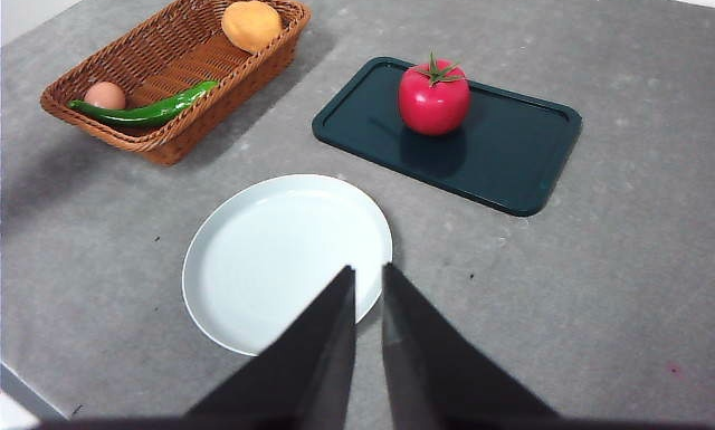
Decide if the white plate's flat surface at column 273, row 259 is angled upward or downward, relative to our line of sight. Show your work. Normal (right, down, forward): x=-0.09, y=-0.58, z=-0.81
Result: upward
